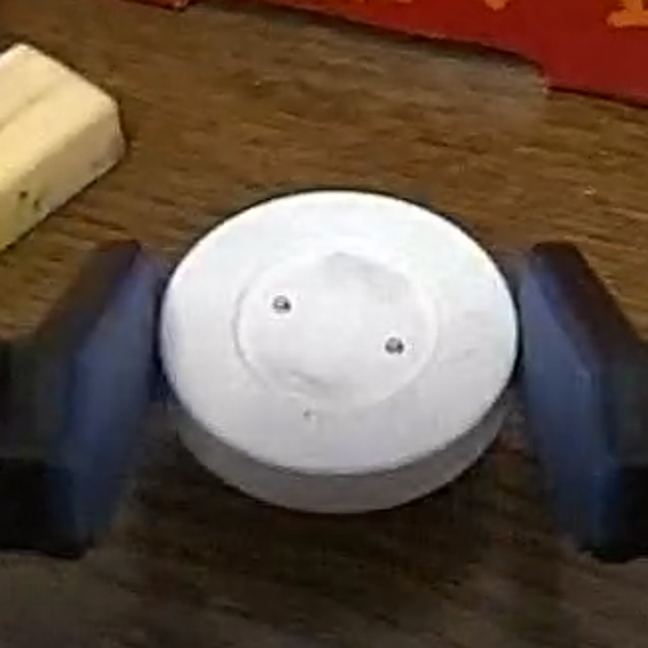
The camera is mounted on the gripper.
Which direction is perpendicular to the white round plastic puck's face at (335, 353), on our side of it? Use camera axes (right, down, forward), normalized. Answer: (0.03, -0.64, -0.77)
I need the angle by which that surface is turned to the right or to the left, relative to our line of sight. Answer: to the right by 3 deg
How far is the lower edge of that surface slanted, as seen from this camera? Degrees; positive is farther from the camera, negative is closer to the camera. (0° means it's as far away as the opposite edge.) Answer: -39
